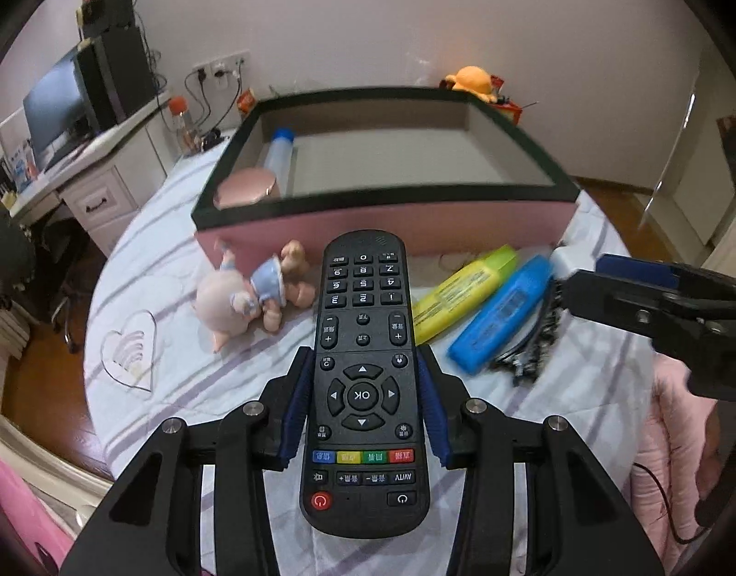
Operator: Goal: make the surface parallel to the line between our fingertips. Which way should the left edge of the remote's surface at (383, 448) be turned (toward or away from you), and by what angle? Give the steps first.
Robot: Normal (right, down, forward): (-0.08, -0.66, -0.75)
Line between the fingertips: (1.00, 0.01, 0.04)
Result: turn it toward me by 6 degrees
